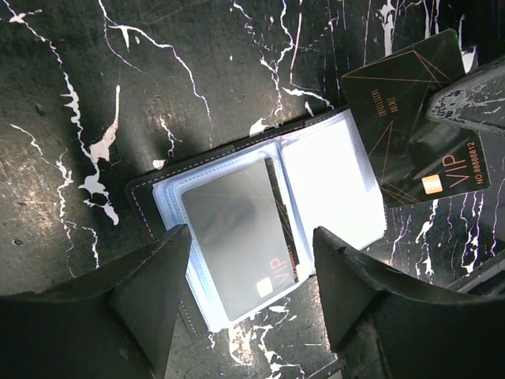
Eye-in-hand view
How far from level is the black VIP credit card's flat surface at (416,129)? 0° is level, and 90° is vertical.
45 degrees
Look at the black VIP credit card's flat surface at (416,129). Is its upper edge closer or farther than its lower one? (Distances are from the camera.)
closer
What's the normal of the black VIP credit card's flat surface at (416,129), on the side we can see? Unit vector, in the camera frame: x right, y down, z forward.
[-0.32, 0.47, -0.82]
